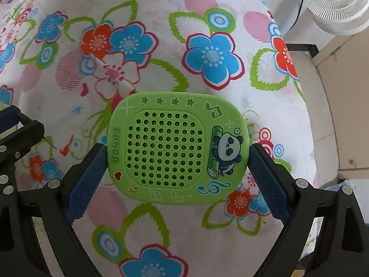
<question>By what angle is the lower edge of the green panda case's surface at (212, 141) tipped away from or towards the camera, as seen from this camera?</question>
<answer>4° away</answer>
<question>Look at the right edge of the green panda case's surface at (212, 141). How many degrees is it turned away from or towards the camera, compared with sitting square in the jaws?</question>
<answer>1° towards</answer>
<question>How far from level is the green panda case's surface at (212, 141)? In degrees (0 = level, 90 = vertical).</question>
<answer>7°</answer>
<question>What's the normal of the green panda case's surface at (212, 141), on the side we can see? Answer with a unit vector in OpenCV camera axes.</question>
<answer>[0.02, 0.05, -1.00]</answer>
